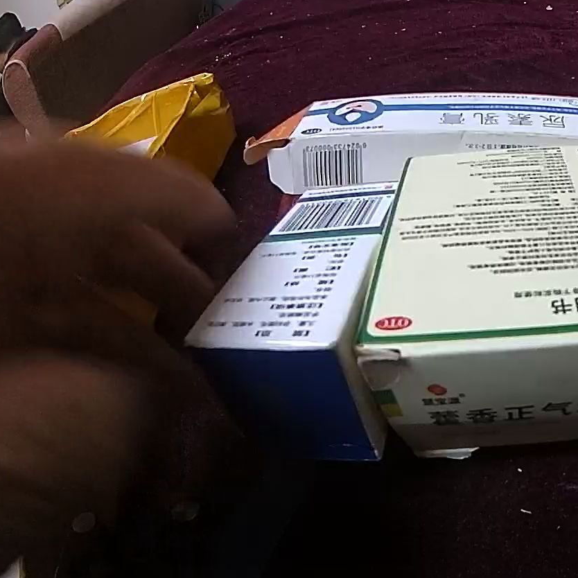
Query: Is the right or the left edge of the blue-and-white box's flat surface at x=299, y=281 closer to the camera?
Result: the right edge
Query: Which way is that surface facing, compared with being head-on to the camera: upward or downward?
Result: upward
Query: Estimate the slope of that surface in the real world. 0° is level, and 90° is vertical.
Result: 17°
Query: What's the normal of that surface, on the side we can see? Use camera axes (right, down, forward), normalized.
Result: x=-0.32, y=-0.78, z=-0.53
